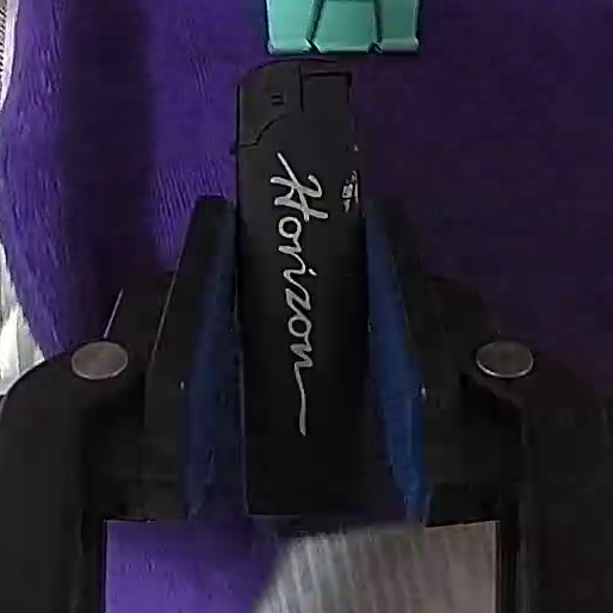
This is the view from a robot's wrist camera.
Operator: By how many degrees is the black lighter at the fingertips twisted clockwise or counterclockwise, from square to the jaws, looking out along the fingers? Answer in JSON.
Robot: {"direction": "CCW", "degrees": 3}
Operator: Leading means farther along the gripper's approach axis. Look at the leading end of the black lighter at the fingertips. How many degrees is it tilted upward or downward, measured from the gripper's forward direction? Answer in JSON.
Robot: {"direction": "up", "degrees": 48}
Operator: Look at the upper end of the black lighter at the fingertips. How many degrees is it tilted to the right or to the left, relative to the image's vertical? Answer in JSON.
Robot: {"direction": "left", "degrees": 2}
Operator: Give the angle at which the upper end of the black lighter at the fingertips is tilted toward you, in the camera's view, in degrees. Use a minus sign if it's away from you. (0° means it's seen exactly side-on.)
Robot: -8
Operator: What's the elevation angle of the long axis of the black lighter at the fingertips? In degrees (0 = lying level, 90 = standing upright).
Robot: 4°
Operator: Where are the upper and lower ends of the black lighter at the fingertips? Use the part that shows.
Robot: <293, 59> and <311, 516>
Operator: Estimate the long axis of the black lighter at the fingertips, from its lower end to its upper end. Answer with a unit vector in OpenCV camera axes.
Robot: [-0.04, -0.99, 0.10]
